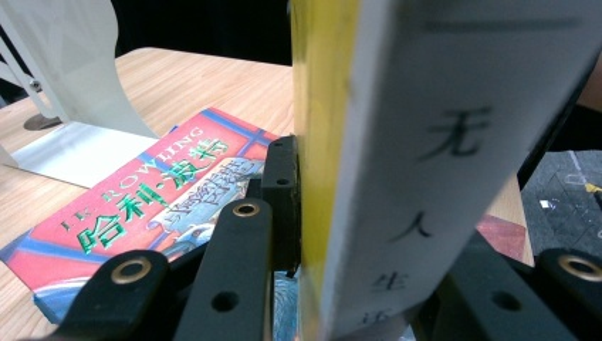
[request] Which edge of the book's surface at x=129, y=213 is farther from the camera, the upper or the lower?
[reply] Upper
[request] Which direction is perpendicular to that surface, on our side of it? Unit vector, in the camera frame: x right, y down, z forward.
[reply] (0.00, -0.71, -0.71)
